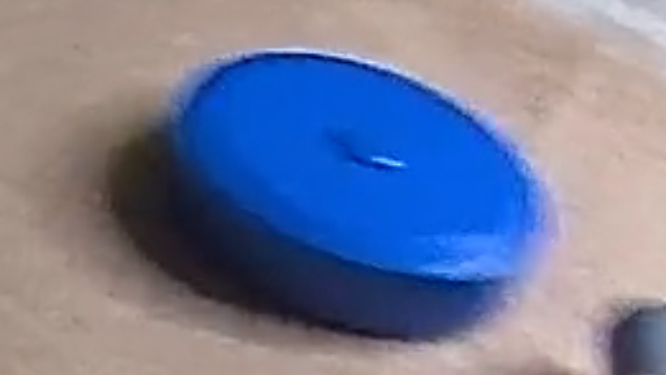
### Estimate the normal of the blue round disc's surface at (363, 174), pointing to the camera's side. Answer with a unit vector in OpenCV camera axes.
x=0.26, y=-0.76, z=-0.59

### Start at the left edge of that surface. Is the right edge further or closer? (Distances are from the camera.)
further

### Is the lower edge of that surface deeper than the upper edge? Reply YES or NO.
NO

